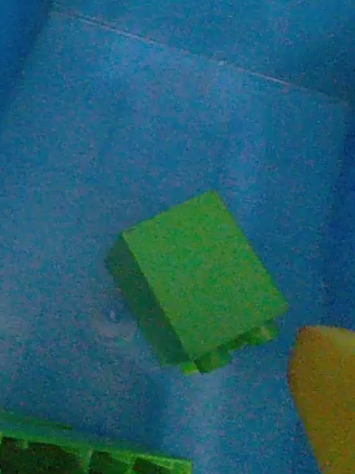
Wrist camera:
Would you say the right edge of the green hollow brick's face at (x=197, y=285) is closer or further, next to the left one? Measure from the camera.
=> further
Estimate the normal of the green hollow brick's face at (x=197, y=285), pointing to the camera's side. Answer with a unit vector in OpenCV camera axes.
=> x=0.23, y=-0.29, z=-0.93
